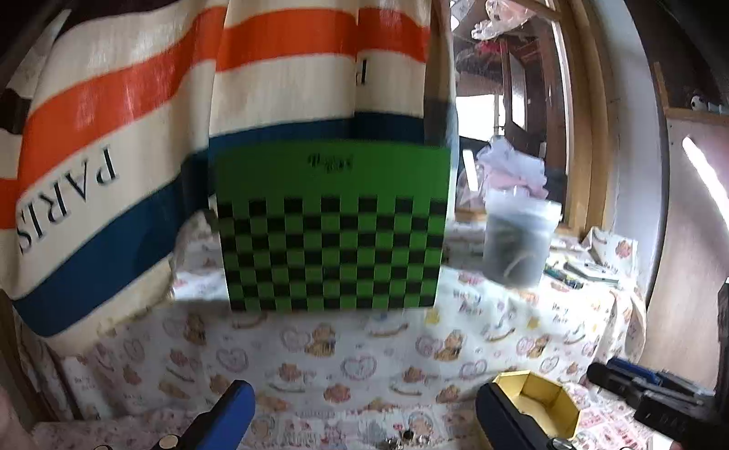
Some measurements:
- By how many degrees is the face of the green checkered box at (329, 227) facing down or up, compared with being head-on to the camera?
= down by 13 degrees
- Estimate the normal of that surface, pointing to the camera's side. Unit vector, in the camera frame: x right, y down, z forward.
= x=0.10, y=0.21, z=-0.97
